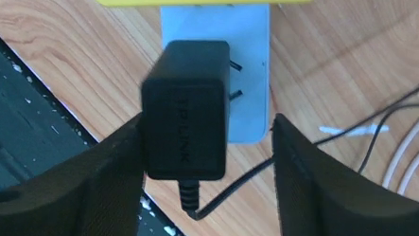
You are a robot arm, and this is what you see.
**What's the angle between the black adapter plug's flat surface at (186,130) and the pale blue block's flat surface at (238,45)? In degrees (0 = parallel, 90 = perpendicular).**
1 degree

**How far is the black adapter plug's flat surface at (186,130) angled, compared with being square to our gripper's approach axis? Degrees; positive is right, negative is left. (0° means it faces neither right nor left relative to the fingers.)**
-4

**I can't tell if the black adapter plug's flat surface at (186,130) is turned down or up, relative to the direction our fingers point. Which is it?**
up

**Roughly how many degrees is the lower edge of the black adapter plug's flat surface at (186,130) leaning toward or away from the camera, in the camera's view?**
26 degrees away from the camera

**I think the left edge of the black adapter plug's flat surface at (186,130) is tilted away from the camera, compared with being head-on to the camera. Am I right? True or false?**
true

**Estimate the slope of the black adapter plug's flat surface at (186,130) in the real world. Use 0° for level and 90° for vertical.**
1 degree

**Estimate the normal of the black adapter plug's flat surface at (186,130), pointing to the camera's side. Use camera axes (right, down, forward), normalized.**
x=-0.10, y=0.41, z=-0.91

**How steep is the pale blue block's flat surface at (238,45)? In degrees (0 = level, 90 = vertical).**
2 degrees

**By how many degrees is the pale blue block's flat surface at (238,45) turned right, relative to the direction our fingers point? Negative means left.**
-3

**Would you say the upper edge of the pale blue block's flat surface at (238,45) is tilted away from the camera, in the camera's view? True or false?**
false

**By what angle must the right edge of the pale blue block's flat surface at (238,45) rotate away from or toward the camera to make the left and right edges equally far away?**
turn it 1 degree away from the camera

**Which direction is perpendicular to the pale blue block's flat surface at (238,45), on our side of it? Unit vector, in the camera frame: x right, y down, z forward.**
x=-0.09, y=0.43, z=-0.90

